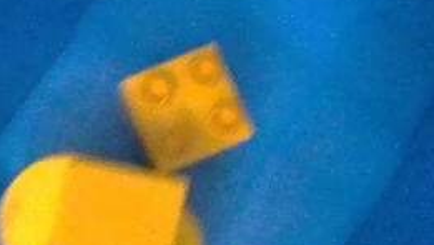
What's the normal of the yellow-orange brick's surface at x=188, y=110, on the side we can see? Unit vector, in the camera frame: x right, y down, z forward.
[0.16, -0.11, -0.98]

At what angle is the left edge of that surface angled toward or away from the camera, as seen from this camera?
7° toward.

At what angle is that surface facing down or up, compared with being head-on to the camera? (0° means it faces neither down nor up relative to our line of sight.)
8° up.

